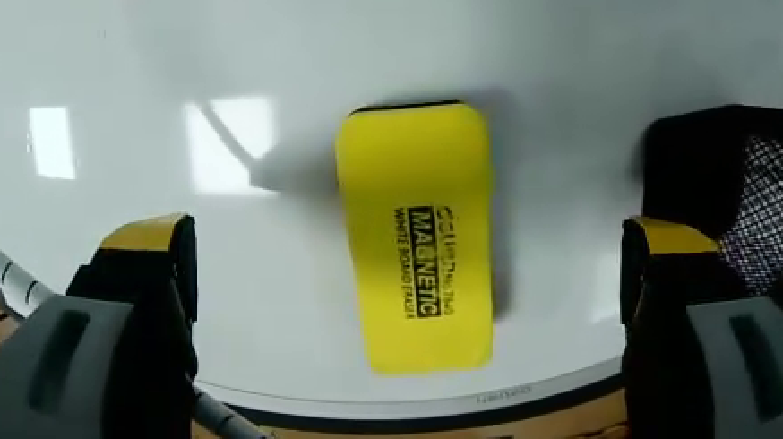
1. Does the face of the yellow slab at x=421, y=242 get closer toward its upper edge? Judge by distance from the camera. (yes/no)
yes
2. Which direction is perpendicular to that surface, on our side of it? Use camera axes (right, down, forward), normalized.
[-0.05, 0.35, -0.93]
